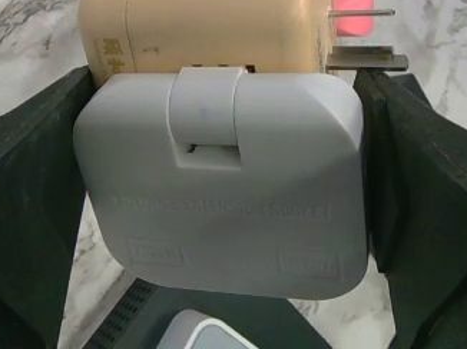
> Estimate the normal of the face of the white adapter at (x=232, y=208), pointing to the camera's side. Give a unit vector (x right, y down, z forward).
(-0.23, 0.63, -0.74)
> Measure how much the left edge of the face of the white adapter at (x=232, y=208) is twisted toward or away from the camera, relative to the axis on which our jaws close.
12 deg away
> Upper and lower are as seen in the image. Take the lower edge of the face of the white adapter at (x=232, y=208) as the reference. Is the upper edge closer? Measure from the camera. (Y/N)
Y
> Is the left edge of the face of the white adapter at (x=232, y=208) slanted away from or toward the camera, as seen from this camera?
away
